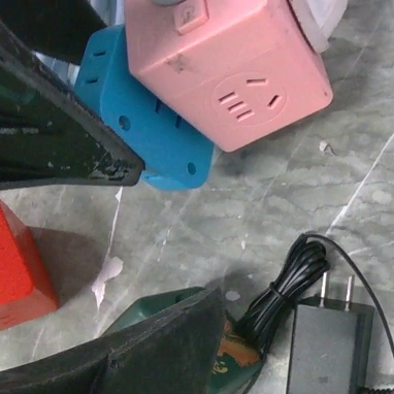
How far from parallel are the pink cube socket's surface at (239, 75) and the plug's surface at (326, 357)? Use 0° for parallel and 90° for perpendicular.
67 deg
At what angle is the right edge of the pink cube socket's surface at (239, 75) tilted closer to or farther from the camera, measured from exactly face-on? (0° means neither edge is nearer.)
5 deg farther from the camera
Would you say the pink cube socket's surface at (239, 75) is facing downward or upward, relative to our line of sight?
Downward
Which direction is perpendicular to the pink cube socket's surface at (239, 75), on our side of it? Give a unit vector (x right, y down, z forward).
(0.05, 0.81, -0.58)
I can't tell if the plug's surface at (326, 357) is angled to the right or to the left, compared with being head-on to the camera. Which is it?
To the left
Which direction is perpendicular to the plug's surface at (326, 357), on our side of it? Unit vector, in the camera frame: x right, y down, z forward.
(-0.55, -0.07, -0.83)
